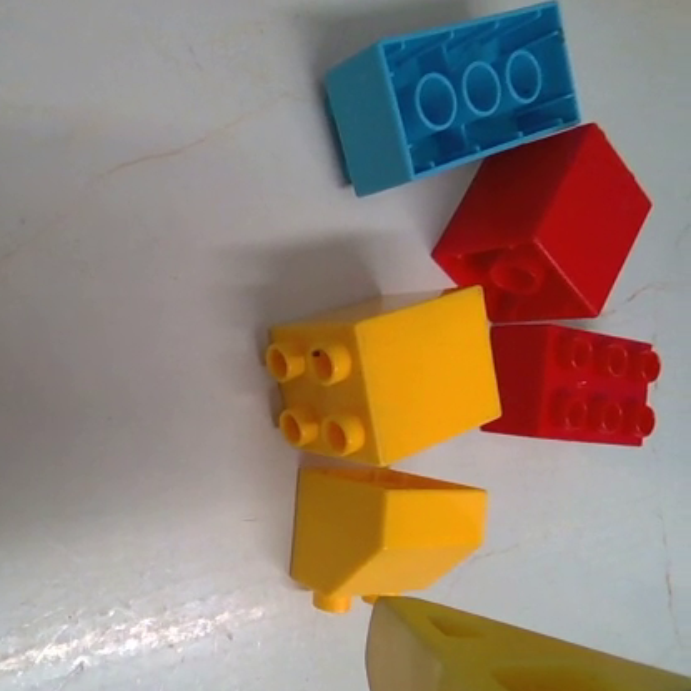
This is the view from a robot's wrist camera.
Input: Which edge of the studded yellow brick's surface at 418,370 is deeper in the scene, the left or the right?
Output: The right edge
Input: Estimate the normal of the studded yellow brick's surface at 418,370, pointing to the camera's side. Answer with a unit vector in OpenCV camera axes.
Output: x=0.63, y=-0.01, z=-0.77
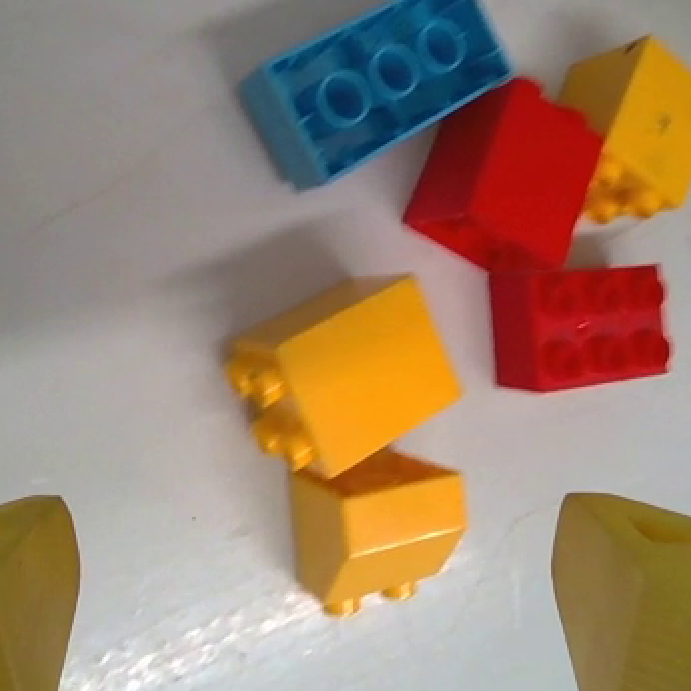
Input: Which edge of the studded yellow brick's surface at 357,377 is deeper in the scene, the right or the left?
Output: The right edge
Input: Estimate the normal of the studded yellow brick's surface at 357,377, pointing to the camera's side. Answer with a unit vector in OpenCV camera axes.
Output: x=0.43, y=0.05, z=-0.90
